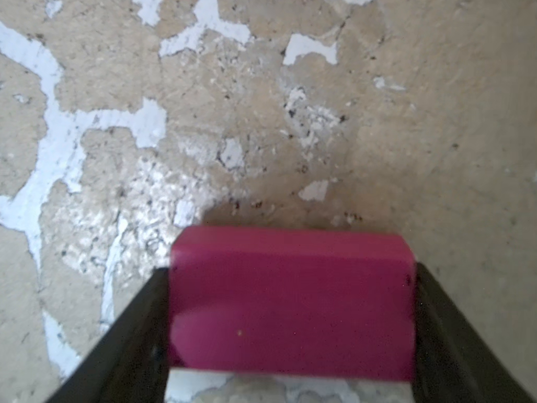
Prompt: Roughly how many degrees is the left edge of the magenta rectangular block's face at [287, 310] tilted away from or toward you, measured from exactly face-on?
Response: 3° away from me

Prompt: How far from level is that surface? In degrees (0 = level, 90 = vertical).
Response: 1°

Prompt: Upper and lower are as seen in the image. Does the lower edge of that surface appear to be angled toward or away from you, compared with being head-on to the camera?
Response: away from me

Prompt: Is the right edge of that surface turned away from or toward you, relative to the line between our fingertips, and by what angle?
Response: 4° toward me

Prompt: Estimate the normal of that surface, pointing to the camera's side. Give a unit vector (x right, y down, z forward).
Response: x=-0.09, y=0.25, z=-0.96

